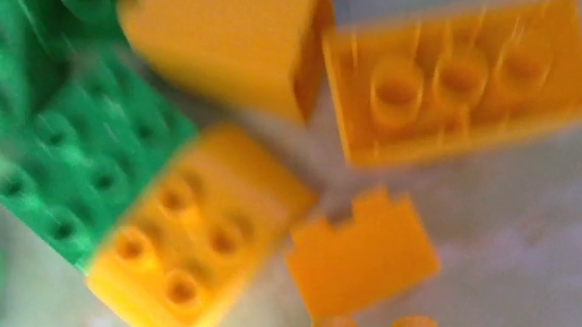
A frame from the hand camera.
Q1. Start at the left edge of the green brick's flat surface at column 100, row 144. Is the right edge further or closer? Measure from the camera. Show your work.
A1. Normal (right, down, forward): [-0.15, -0.17, -0.97]
Result: closer

